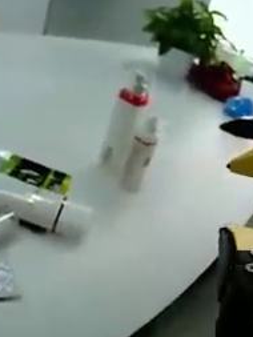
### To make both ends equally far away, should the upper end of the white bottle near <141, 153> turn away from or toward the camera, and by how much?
turn it away from the camera by 27 degrees

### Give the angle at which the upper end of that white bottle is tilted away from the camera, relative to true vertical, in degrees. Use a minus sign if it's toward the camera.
1

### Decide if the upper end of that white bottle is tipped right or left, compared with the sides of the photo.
right

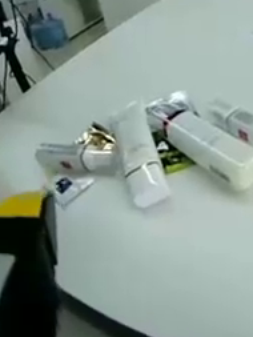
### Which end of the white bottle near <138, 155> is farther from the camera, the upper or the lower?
upper

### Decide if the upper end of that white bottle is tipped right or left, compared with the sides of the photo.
left

